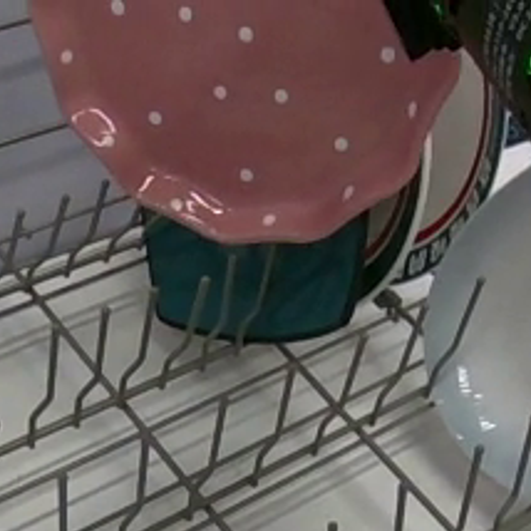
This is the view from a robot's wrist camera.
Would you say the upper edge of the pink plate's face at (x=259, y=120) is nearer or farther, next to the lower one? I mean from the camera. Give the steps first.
Normal (right, down, forward): x=-0.32, y=0.46, z=-0.82
Result: nearer

